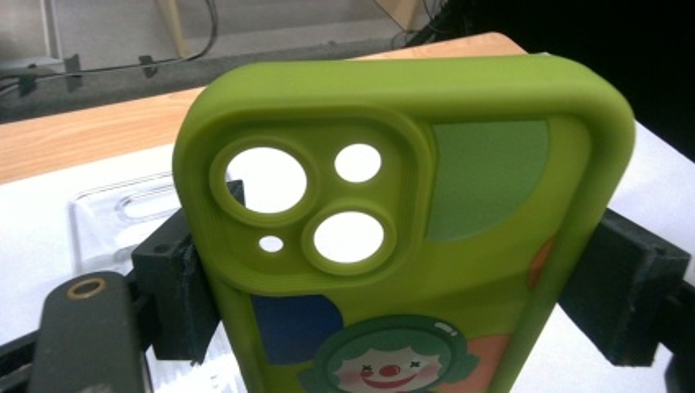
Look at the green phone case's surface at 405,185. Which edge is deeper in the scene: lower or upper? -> Lower.
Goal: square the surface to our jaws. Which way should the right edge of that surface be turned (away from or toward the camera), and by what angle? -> Turn it toward the camera by 4°.
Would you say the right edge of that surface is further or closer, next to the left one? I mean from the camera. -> Further.
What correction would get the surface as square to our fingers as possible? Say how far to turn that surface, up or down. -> Turn it up by 14°.
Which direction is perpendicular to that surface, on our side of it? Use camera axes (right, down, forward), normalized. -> [0.07, 0.52, -0.85]
